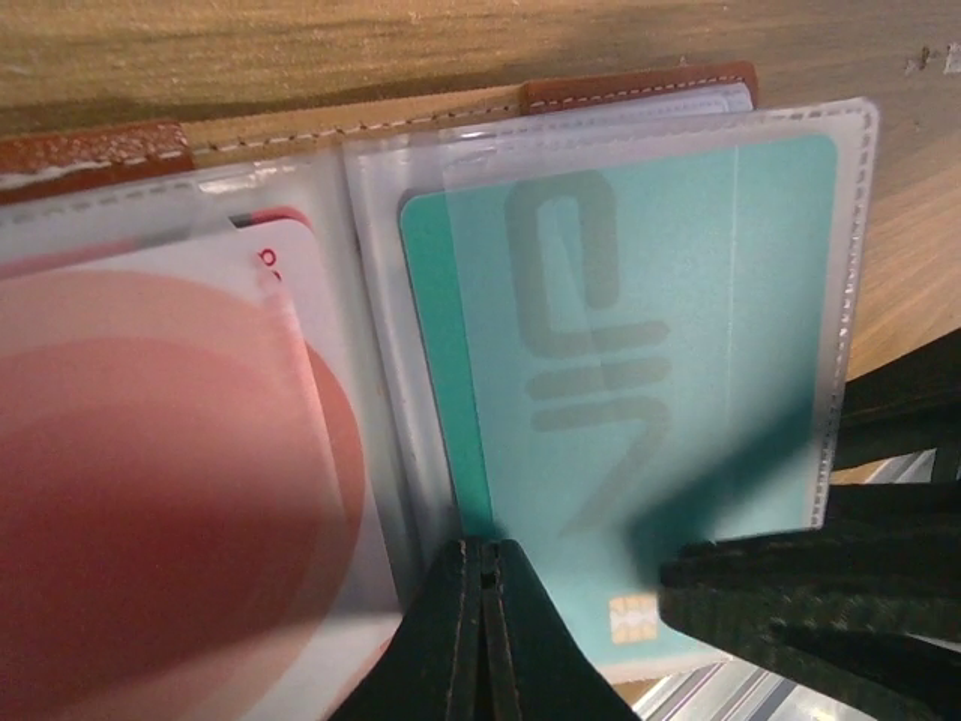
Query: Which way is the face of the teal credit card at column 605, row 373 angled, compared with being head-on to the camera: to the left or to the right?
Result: To the right.
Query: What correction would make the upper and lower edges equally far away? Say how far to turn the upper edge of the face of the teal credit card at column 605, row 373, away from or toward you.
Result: Turn it away from me by 26 deg.
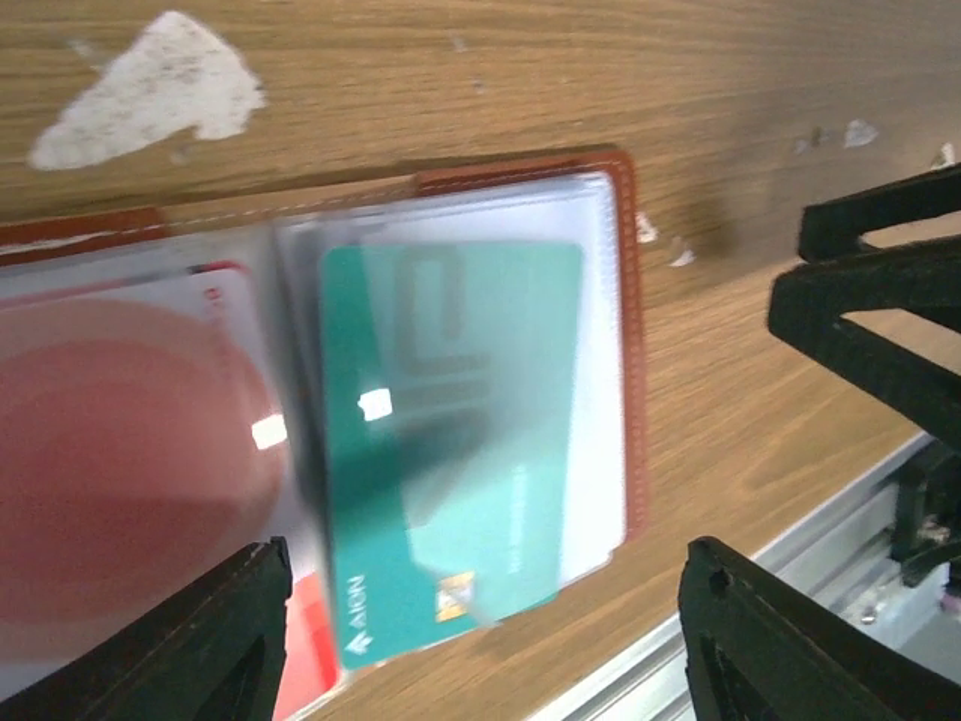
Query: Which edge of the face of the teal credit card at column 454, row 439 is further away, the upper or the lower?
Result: The lower edge.
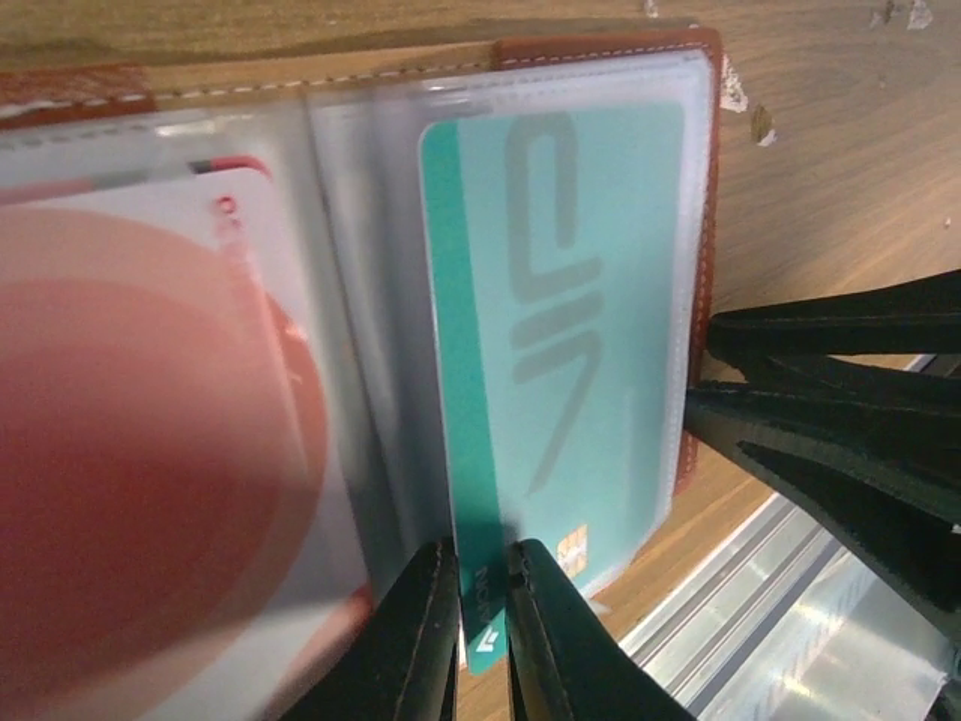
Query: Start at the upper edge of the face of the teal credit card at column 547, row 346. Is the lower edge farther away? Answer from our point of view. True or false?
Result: True.
